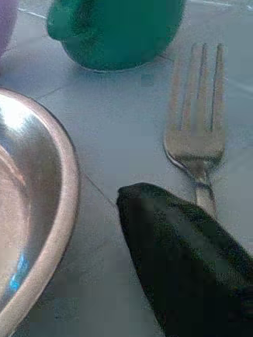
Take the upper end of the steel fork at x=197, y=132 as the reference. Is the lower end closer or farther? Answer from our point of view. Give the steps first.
Ends: lower x=198, y=215; upper x=196, y=44
Axis, upper to lower (right, down, forward): [-0.13, 0.62, -0.77]
Result: closer

